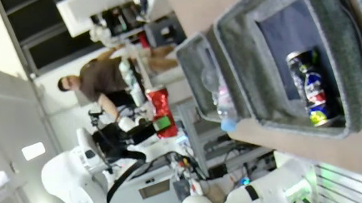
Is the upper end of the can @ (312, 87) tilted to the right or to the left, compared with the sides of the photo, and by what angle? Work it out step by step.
Ends: upper (296, 50); lower (325, 124)
Result: Left by 21 degrees

